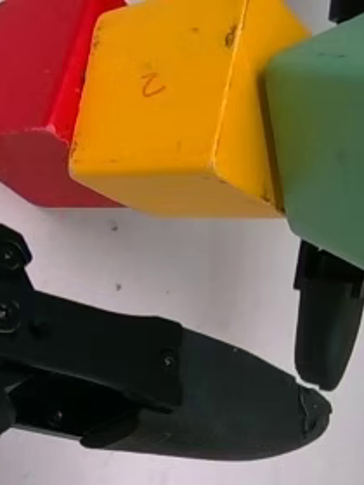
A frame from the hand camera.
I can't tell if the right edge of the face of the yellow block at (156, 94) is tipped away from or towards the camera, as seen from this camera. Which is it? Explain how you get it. Normal (right, down, forward): [-0.50, -0.25, -0.83]
Result: Towards
